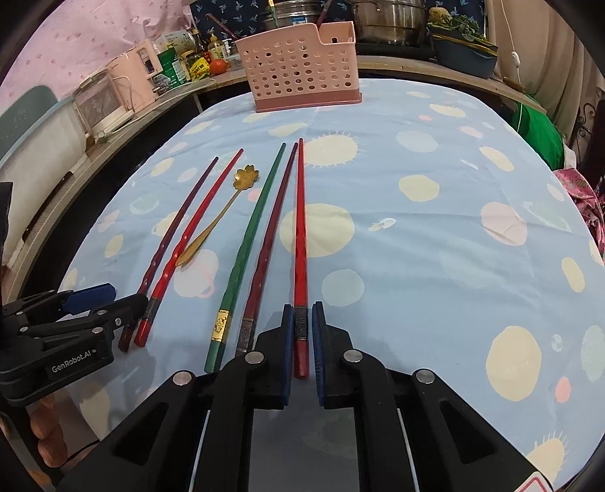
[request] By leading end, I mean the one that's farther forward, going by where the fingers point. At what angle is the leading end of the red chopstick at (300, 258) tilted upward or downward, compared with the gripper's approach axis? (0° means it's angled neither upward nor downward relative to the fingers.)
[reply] 39 deg up
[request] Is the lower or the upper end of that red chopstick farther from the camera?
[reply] Upper
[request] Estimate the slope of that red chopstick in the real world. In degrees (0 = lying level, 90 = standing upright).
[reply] 0 deg
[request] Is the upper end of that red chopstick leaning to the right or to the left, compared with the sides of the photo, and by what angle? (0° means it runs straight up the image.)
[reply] 0 deg
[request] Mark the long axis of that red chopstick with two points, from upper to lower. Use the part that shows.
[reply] (300, 138) and (301, 378)
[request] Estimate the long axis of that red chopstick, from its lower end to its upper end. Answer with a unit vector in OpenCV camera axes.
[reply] x=-0.01, y=-0.78, z=0.62
